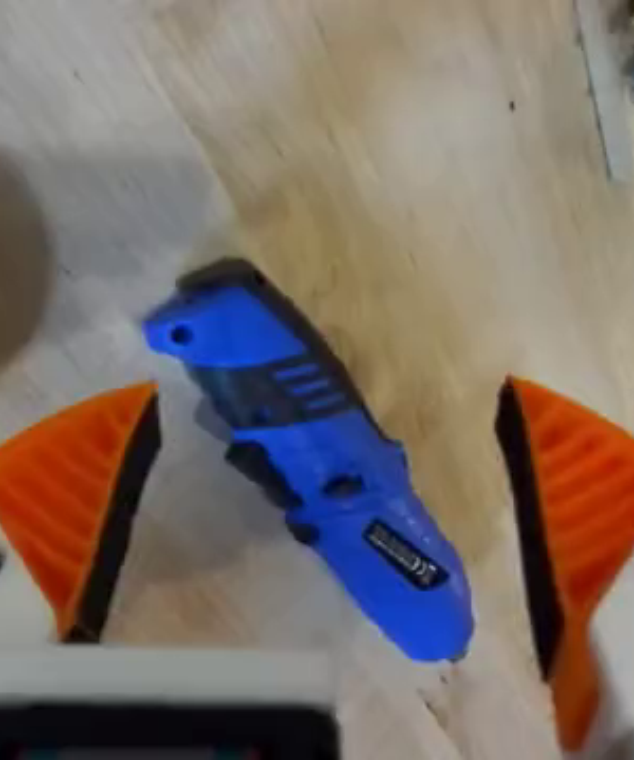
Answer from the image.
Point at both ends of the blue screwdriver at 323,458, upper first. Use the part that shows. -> 191,271 and 464,657
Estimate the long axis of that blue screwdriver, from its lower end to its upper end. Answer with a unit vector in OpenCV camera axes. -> x=-0.52, y=-0.77, z=-0.37
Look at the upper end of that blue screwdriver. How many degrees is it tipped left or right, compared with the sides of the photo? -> 35 degrees left
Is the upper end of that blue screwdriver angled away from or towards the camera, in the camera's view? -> towards the camera
